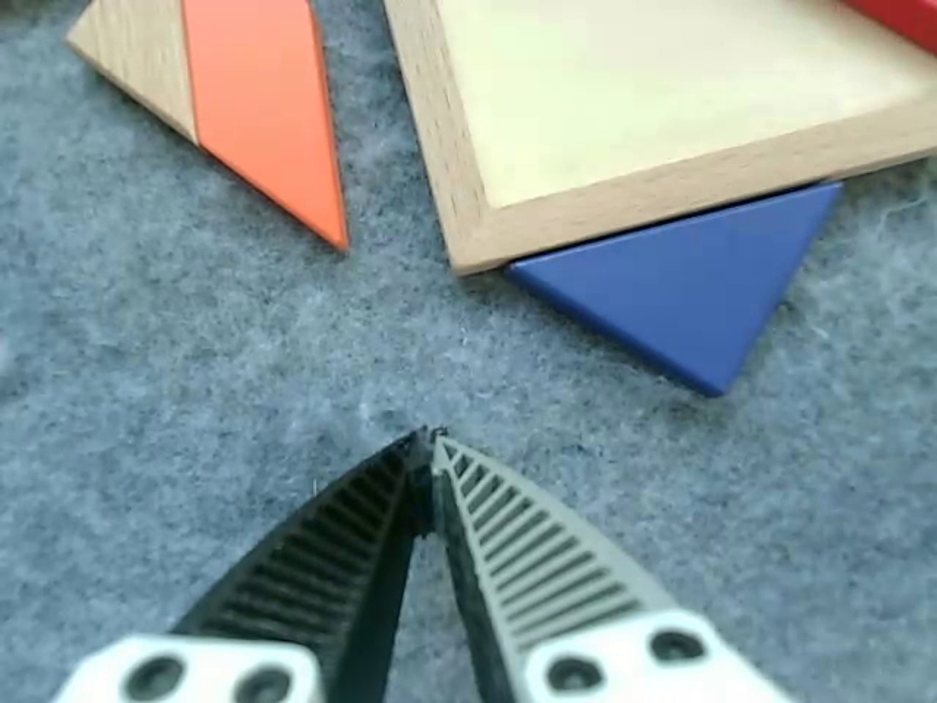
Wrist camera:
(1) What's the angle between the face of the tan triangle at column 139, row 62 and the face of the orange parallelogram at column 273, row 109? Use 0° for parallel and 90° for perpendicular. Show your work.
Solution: Normal (right, down, forward): x=-0.02, y=-0.03, z=-1.00
Other normal: x=-0.01, y=-0.03, z=-1.00
Result: 1°.
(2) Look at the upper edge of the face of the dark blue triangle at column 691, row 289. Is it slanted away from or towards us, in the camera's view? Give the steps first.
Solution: Normal (right, down, forward): x=-0.03, y=-0.08, z=-1.00
Result: Away from us.
